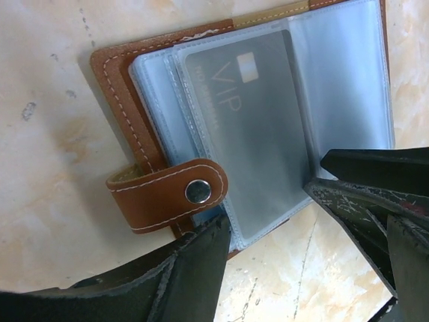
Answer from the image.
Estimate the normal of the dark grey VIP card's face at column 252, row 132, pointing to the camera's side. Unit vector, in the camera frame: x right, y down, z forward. [0.47, 0.14, -0.87]
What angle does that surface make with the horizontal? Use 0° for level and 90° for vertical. 3°
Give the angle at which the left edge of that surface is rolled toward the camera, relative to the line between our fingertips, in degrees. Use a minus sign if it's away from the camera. 44
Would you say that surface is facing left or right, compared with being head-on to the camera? right
